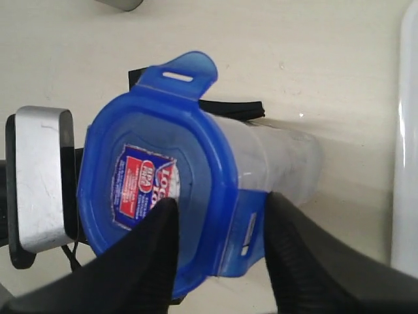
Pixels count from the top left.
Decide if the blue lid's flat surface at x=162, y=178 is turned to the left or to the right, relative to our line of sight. To the left
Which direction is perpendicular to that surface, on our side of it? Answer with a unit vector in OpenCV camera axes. [-0.59, 0.03, -0.81]
